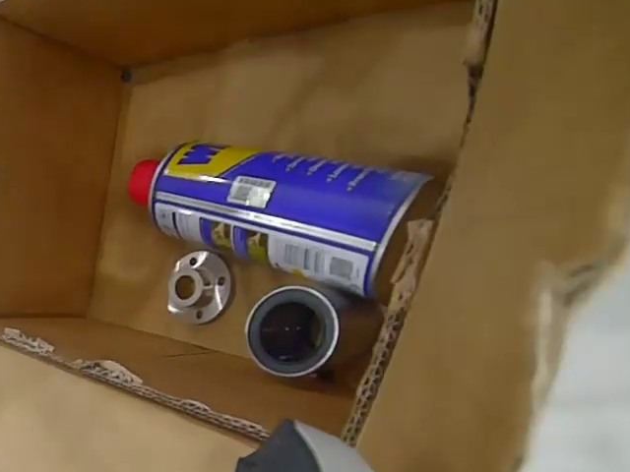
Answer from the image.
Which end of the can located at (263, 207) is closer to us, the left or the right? the right end
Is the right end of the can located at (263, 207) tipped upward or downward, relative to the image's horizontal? downward
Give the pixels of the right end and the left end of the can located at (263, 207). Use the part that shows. (416, 240) and (129, 182)
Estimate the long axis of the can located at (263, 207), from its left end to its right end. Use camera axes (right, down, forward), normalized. [0.87, 0.27, -0.41]
